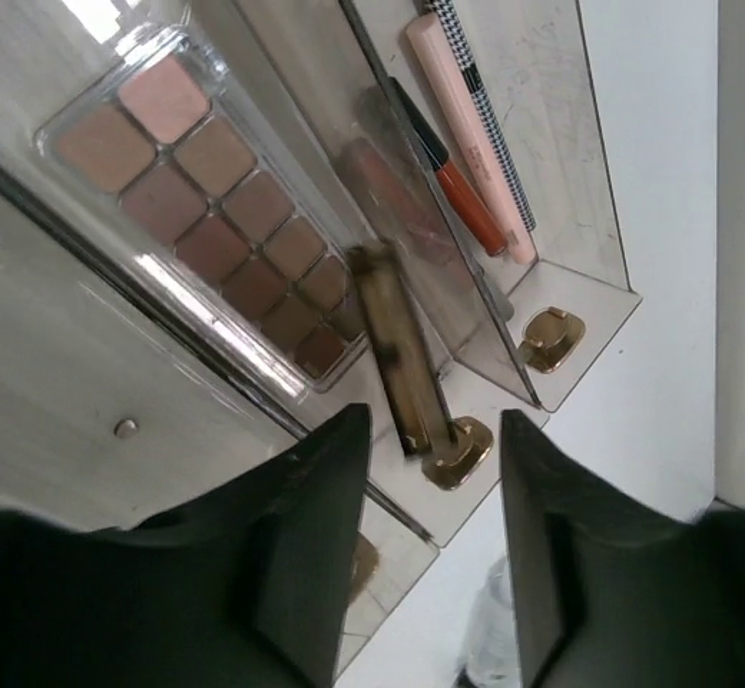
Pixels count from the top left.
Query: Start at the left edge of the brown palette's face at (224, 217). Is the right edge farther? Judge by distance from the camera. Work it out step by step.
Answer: Normal (right, down, forward): (0.59, 0.39, -0.70)
Result: Yes
